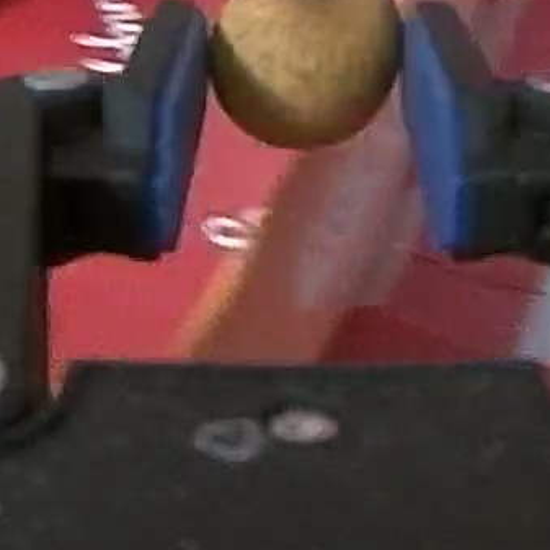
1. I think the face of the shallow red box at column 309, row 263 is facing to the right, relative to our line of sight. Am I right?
Yes
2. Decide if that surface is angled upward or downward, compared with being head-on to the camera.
Down
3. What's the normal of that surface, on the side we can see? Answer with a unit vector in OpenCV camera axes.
x=0.92, y=0.26, z=-0.30
